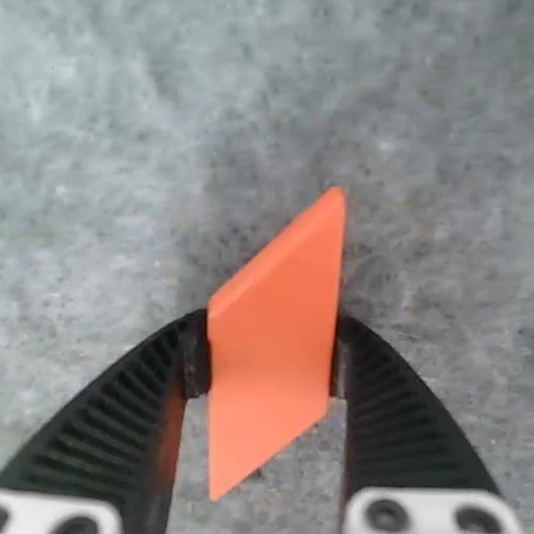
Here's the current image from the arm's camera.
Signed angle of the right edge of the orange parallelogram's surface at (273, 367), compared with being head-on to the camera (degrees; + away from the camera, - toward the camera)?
4
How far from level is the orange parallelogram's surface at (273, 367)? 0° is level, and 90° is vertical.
3 degrees
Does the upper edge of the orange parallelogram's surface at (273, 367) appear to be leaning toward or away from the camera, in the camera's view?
toward
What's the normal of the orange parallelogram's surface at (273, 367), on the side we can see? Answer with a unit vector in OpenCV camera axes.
[0.05, 0.42, -0.91]
